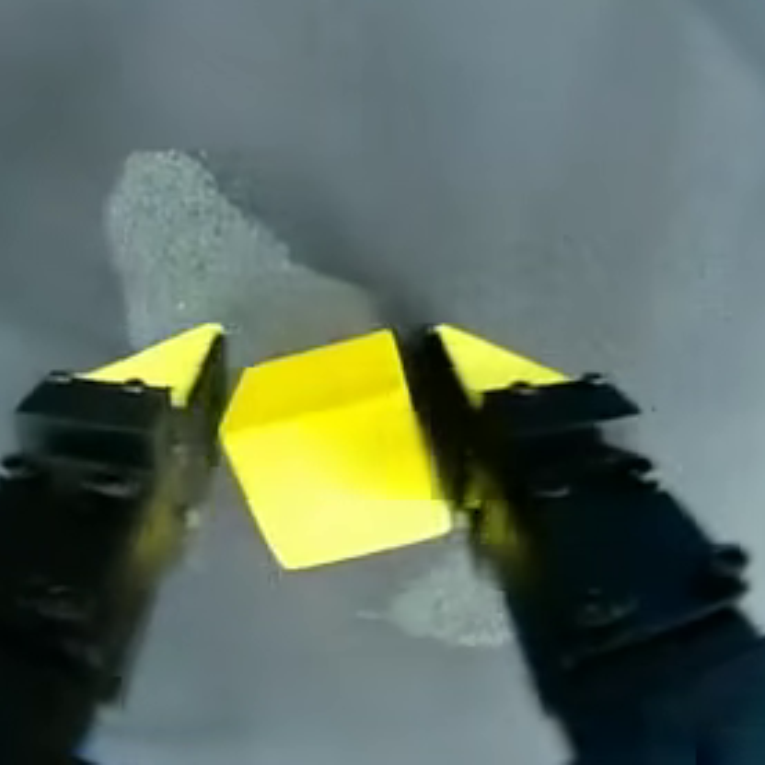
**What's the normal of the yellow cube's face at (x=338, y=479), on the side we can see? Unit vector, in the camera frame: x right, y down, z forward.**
[0.10, 0.40, -0.91]

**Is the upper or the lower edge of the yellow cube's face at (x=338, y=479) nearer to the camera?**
upper

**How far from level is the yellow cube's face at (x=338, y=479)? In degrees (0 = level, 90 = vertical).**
1 deg

